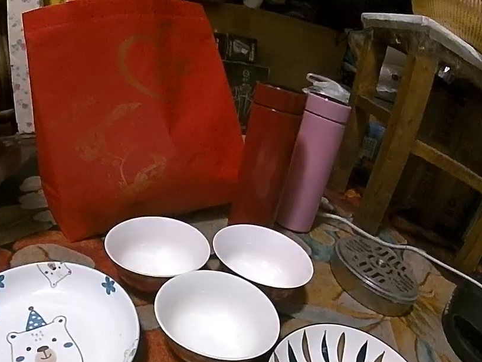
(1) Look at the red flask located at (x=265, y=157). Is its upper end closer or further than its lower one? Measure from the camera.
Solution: closer
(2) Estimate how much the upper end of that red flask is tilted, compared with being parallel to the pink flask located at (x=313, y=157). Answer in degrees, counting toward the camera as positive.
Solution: 3
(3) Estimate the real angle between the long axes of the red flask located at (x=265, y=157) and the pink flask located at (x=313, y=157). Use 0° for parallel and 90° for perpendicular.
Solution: 3 degrees
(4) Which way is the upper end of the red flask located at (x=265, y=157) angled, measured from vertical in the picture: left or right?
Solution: right
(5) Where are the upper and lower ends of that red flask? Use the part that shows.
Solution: (x=281, y=86) and (x=248, y=229)
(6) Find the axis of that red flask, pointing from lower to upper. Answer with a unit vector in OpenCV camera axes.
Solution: x=0.20, y=-0.90, z=-0.39
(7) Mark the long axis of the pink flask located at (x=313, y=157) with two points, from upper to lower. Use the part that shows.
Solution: (x=333, y=85) and (x=289, y=230)
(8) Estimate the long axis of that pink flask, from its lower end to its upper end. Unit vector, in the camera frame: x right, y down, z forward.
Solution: x=0.22, y=-0.91, z=-0.35
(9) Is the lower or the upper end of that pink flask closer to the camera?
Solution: the upper end
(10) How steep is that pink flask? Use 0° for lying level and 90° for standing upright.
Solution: 89 degrees
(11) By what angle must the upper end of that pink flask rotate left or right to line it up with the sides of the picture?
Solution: turn it 17 degrees left
